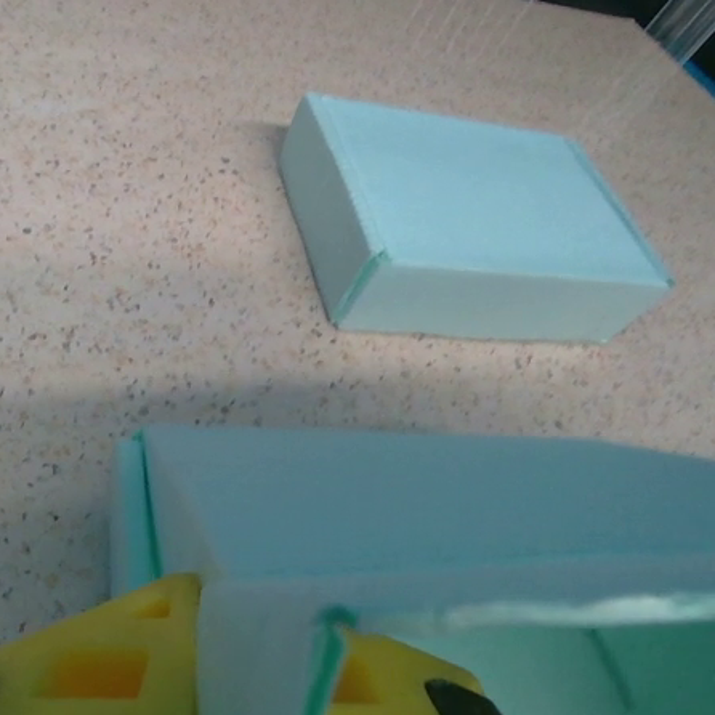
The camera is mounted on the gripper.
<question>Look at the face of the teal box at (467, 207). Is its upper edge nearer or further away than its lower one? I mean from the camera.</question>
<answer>further away</answer>
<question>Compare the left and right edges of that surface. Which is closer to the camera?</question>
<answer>the left edge</answer>
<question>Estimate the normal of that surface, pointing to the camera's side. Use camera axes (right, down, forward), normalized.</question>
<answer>(0.44, -0.56, -0.70)</answer>
